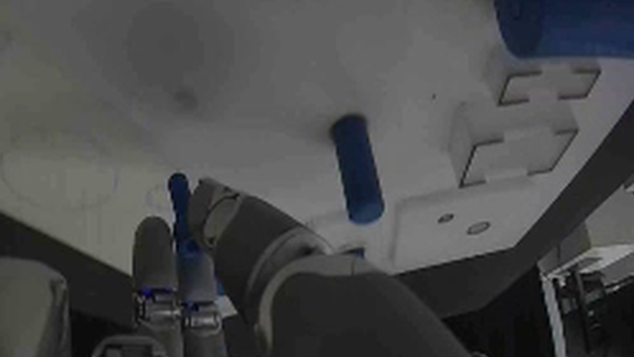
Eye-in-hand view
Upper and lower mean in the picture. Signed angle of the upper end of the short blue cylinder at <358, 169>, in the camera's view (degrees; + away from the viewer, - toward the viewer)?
27

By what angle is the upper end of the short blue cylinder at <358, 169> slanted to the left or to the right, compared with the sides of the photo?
left by 13°

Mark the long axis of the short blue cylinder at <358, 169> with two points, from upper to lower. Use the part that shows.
<345, 115> and <369, 223>

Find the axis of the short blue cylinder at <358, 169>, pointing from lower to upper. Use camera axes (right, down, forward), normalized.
[-0.20, -0.87, 0.46]

